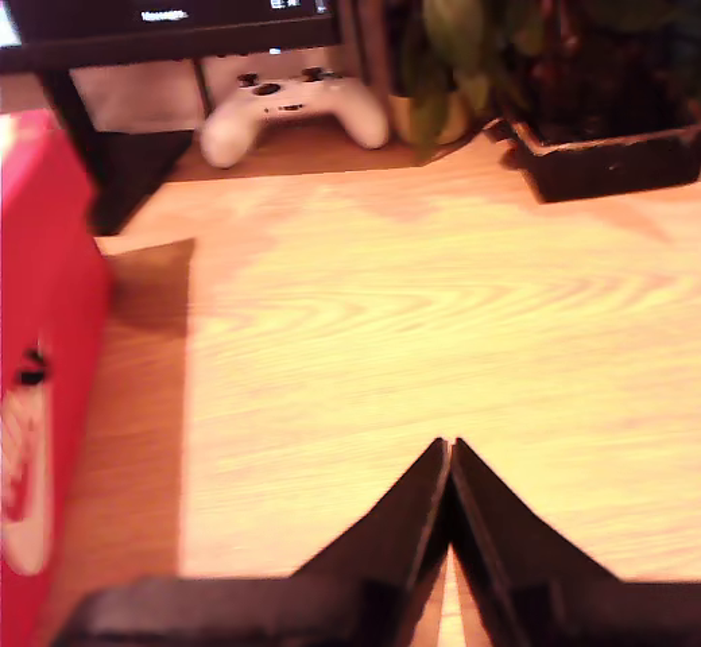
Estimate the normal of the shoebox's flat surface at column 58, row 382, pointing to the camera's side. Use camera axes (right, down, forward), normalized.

x=0.98, y=-0.17, z=0.07

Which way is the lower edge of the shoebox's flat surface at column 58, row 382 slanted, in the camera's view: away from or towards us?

towards us

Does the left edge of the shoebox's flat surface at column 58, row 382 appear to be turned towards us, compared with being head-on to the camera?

yes

